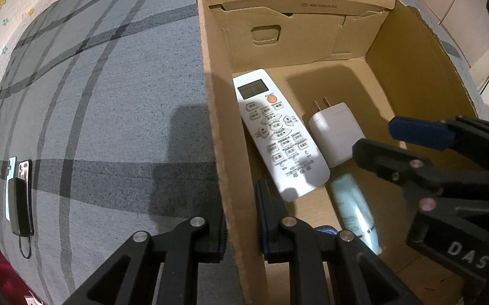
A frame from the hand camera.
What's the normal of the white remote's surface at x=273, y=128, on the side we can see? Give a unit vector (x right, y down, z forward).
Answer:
x=-0.11, y=-0.36, z=-0.93
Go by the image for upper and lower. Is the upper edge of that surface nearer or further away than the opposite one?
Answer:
further away
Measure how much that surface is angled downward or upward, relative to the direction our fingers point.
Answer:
up by 41°
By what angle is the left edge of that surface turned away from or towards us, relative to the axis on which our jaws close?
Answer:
away by 8°
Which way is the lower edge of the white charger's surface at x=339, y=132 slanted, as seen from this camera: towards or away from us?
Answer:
towards
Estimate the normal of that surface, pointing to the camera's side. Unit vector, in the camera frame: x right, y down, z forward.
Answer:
x=-0.07, y=-0.23, z=-0.97
